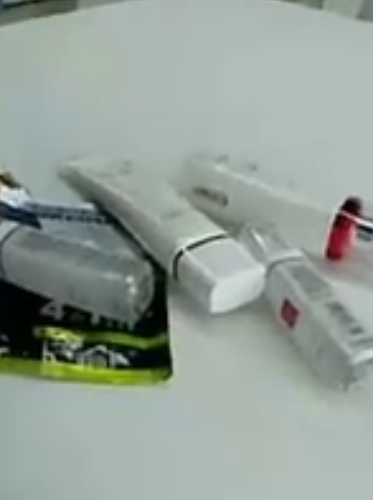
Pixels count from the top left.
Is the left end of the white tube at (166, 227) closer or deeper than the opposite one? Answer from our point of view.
deeper

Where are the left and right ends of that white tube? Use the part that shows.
(81, 149) and (254, 302)

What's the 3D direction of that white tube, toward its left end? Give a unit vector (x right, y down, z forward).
[-0.55, -0.49, 0.68]

